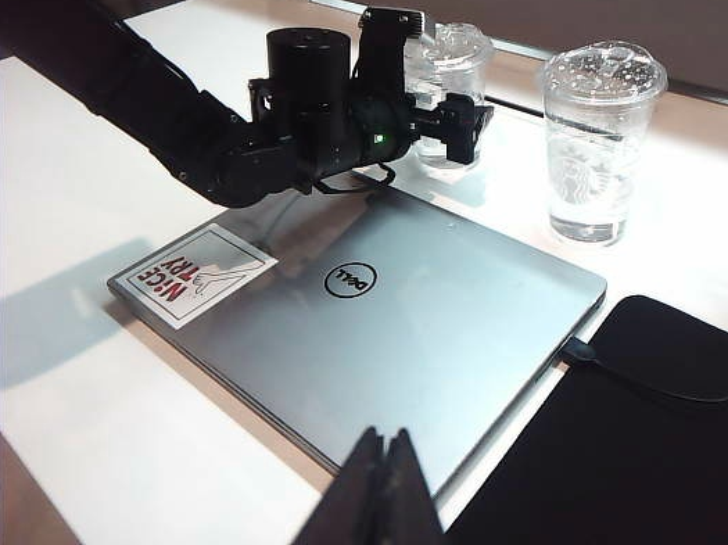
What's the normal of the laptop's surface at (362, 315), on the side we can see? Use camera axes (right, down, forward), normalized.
(-0.14, -0.75, -0.65)

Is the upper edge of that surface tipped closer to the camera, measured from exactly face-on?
no

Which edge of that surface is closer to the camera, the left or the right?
the right edge

